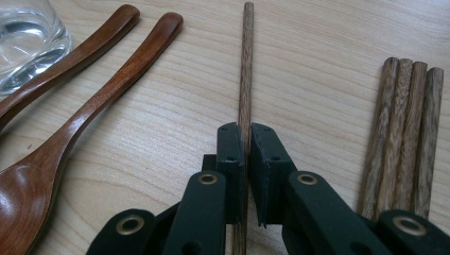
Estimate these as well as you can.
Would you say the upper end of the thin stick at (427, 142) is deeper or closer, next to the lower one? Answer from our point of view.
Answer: Deeper
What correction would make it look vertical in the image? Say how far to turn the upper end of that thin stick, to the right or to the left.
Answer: Turn it 6 deg to the left
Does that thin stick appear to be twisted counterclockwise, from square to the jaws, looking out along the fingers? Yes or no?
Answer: No
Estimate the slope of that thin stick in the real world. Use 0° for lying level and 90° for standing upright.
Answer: 1 deg
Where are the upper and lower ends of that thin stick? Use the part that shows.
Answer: (436, 68) and (419, 215)
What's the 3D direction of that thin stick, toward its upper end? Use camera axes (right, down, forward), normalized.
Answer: [0.44, -0.81, 0.39]
